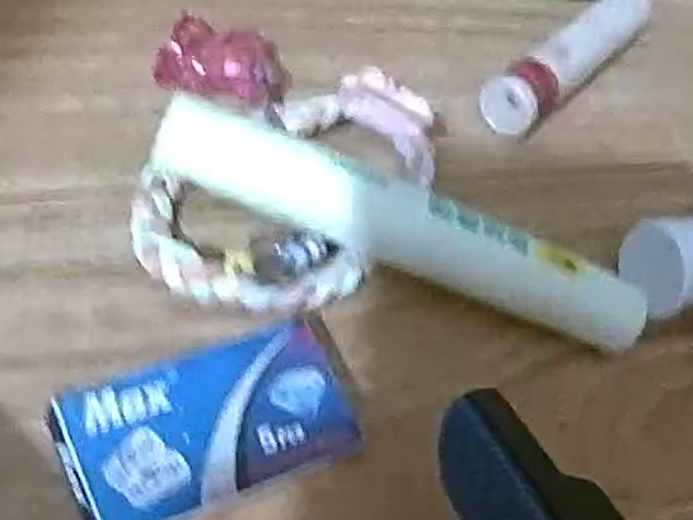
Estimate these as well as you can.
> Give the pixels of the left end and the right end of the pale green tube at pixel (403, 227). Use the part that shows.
(160, 126) and (641, 331)
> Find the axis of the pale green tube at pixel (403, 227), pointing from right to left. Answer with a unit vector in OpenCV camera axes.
[-0.90, -0.37, -0.21]
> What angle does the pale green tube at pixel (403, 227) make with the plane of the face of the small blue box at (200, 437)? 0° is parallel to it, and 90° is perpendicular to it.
4°.
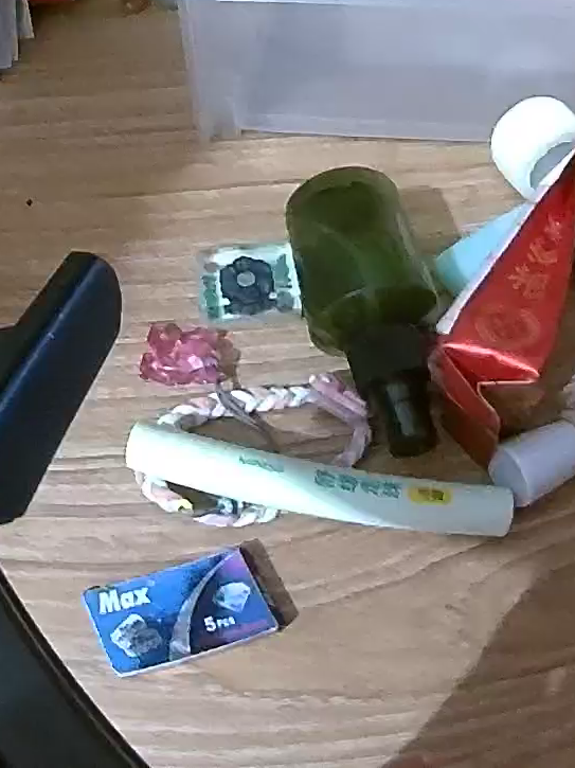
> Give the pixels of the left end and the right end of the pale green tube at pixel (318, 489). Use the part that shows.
(127, 440) and (513, 513)
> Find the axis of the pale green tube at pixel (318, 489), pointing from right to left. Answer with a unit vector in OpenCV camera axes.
[-0.98, -0.20, 0.09]
